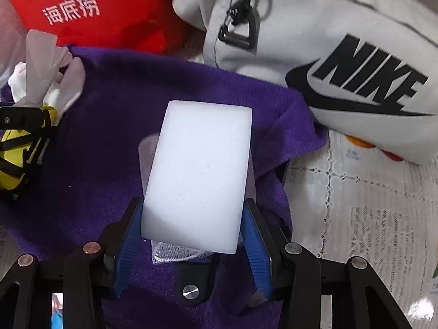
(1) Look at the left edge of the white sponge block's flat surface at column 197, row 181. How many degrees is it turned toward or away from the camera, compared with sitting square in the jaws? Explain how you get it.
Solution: Normal (right, down, forward): x=-0.03, y=-0.29, z=-0.96
Line between the fingertips: x=0.99, y=0.00, z=0.12
Result: Away from the camera by 8 degrees.
